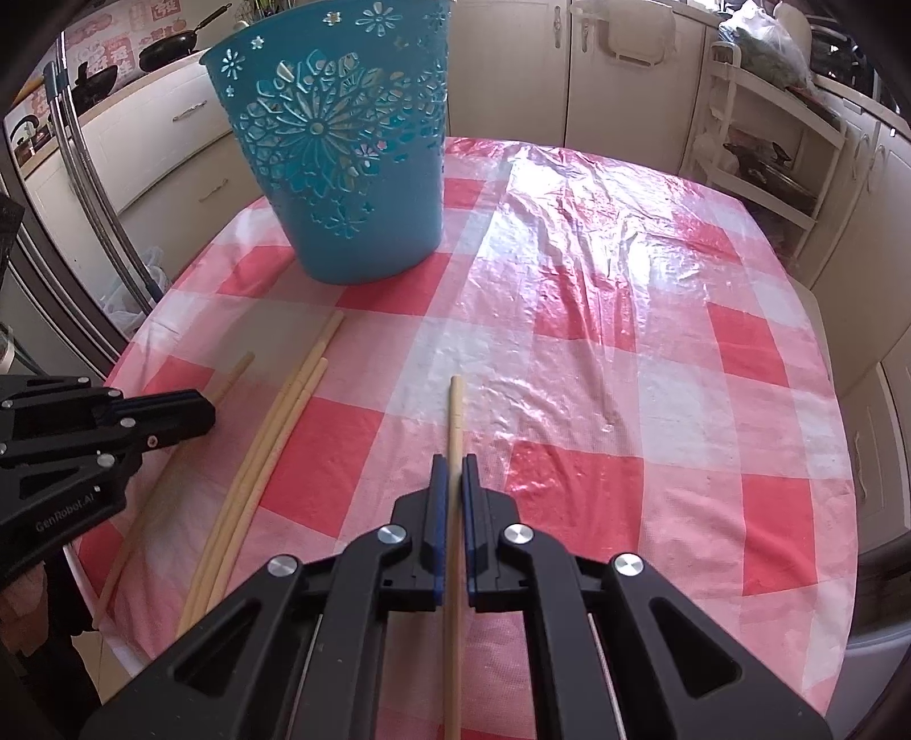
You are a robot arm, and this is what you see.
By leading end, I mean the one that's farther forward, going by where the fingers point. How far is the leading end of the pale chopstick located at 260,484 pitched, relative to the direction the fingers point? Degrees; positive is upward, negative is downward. 42
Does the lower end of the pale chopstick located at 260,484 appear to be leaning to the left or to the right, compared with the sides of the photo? Left.
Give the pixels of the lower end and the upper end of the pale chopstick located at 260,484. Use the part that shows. 210,613 and 326,359
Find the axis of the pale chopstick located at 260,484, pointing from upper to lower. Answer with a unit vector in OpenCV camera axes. x=-0.28, y=0.78, z=-0.55
